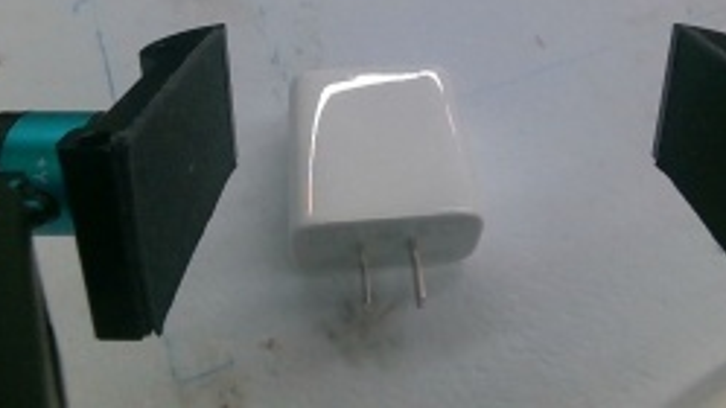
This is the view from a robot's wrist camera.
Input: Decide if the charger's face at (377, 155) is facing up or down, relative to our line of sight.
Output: up
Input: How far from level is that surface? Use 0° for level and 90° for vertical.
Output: 3 deg
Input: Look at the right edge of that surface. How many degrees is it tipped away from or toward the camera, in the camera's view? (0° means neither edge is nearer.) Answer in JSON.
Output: {"direction": "away", "degrees": 2}
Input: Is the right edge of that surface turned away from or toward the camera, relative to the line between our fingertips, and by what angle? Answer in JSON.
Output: {"direction": "away", "degrees": 3}
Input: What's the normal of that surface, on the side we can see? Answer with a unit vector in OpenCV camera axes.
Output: (0.01, -0.54, -0.84)
